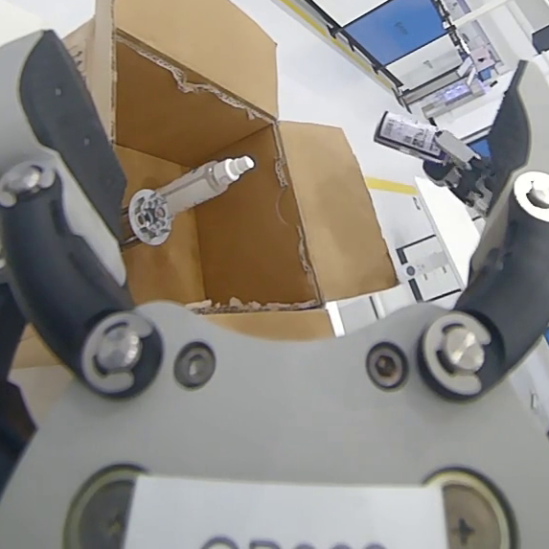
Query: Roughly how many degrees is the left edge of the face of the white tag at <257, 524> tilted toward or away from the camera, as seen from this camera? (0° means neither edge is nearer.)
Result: Away from the camera by 9 degrees
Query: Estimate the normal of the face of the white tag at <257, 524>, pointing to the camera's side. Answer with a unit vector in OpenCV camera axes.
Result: [-0.12, -0.44, -0.89]
